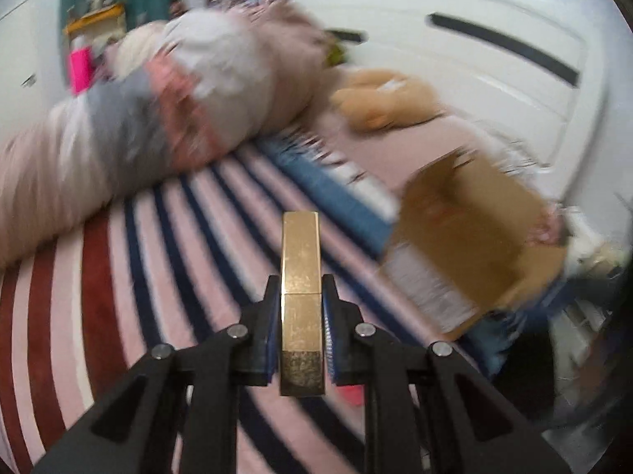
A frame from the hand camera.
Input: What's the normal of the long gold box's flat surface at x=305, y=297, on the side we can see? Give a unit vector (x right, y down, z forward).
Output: [-0.01, -0.50, -0.87]
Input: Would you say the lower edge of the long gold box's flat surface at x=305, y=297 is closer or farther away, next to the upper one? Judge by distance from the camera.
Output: Closer
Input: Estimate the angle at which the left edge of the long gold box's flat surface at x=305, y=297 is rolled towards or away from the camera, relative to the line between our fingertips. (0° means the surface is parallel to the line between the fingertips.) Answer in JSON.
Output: {"direction": "away", "degrees": 5}
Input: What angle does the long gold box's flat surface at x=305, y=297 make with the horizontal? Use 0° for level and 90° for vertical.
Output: 14 degrees
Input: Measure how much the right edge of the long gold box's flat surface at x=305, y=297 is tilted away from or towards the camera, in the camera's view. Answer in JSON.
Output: {"direction": "towards", "degrees": 3}
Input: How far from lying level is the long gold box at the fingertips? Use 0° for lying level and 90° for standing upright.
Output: 13 degrees
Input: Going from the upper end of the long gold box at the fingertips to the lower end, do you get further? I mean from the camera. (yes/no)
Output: No
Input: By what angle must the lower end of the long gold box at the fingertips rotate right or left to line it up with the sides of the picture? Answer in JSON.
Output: {"turn": "left", "degrees": 1}
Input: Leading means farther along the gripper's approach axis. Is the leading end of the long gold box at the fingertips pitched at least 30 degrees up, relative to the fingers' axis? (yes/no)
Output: Yes
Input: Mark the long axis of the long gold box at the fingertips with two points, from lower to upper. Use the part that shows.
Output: x=303, y=398 and x=300, y=210
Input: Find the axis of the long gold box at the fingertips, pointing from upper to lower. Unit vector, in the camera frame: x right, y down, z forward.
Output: [0.05, 0.87, -0.49]
